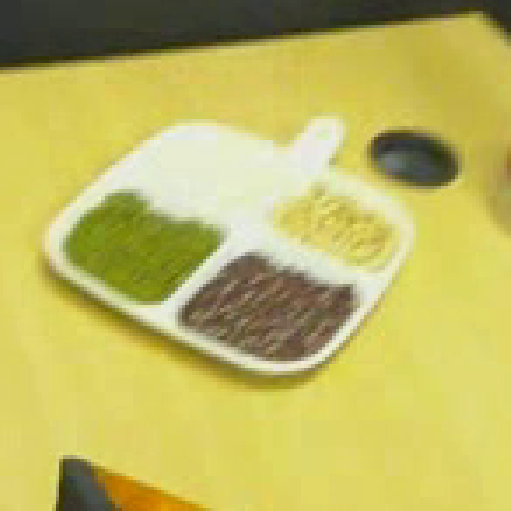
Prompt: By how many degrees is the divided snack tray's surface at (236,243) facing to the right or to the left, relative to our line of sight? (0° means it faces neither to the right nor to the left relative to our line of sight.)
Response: To the right by 12 degrees.

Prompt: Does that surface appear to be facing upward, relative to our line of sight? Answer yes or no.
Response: Yes.

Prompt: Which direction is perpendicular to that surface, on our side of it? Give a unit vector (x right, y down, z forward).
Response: x=0.16, y=-0.70, z=-0.70

